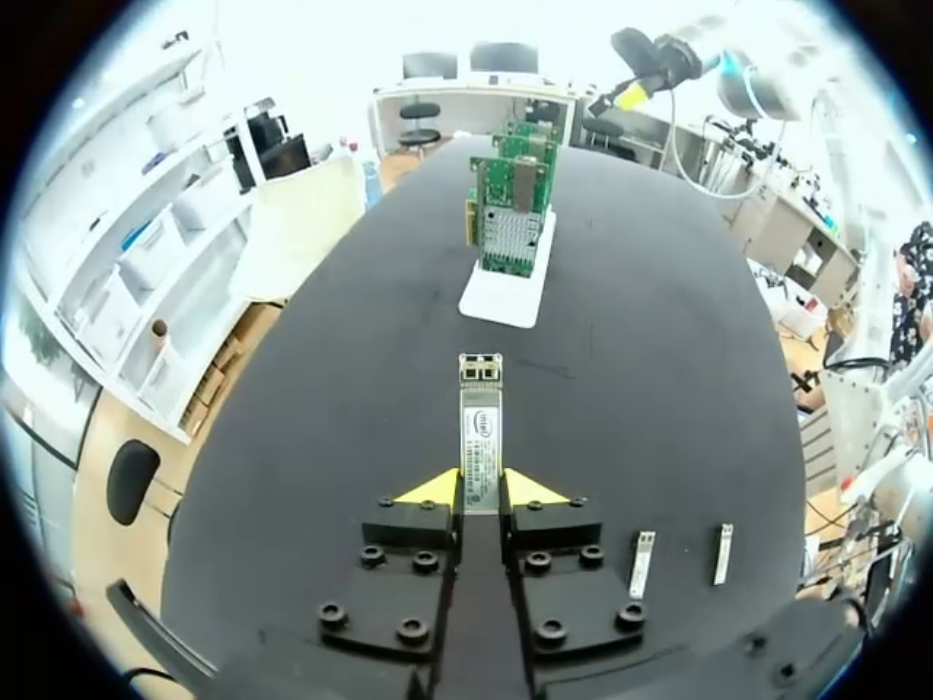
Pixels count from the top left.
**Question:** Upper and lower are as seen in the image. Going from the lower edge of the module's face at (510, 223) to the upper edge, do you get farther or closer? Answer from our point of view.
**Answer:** closer

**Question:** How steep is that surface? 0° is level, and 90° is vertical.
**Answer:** 88°

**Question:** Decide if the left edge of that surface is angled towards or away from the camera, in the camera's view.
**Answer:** away from the camera

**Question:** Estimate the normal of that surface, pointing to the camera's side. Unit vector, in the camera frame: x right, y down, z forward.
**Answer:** (-0.25, 0.78, -0.57)

